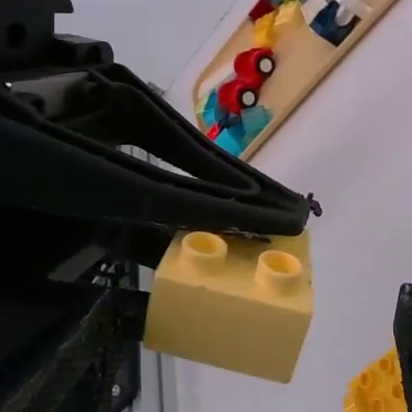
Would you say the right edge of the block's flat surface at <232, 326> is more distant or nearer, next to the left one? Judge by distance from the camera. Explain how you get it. Normal (right, down, forward): x=-0.22, y=0.38, z=-0.90
Result: Nearer
